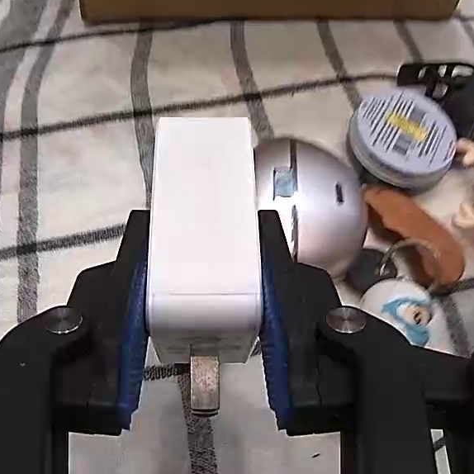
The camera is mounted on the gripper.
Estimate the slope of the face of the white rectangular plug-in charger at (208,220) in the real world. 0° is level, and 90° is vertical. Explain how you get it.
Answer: Normal (right, down, forward): (0.08, -0.46, -0.88)
Up: (0.12, -0.46, -0.88)
Result: 3°
